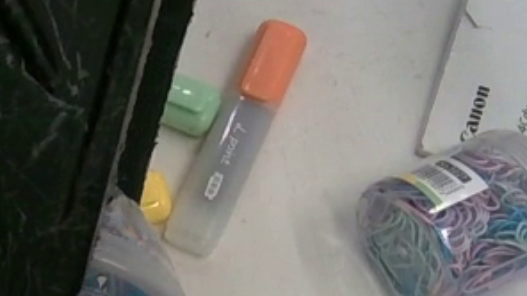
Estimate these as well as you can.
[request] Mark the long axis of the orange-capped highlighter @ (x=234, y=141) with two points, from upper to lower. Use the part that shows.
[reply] (x=290, y=24) and (x=182, y=249)
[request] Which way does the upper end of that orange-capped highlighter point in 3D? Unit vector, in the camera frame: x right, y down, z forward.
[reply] [0.37, -0.83, 0.43]
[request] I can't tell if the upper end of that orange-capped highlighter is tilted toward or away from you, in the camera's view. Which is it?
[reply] away from me
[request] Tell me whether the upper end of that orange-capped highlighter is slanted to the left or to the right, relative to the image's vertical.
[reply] to the right
